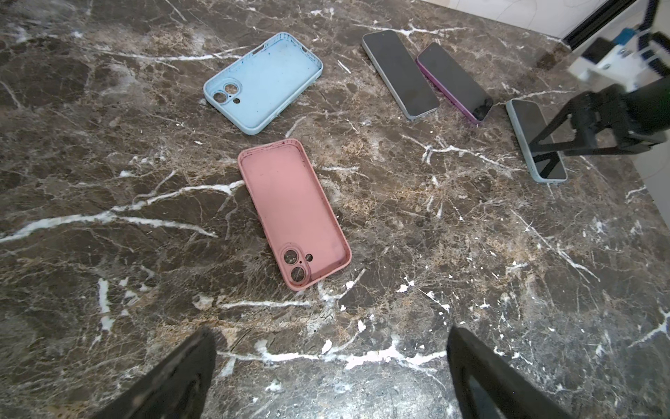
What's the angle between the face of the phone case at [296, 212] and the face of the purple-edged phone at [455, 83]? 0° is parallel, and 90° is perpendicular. 1 deg
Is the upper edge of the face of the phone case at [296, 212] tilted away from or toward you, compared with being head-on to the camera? Away
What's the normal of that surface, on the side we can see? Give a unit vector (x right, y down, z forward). (0.28, -0.32, -0.90)
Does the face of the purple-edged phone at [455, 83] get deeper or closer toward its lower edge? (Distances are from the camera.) Closer
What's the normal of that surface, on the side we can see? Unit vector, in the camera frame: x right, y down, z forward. (0.30, -0.32, -0.90)
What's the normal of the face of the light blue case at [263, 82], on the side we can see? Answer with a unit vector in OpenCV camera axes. (0.28, -0.32, -0.90)
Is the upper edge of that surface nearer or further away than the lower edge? Further away
